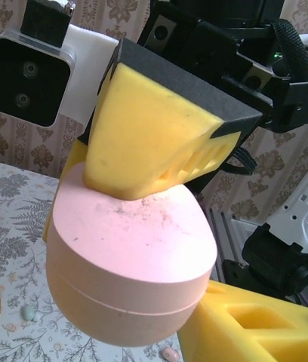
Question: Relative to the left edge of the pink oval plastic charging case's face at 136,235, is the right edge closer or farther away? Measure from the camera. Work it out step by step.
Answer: Normal (right, down, forward): [0.32, -0.78, -0.53]
Result: farther away

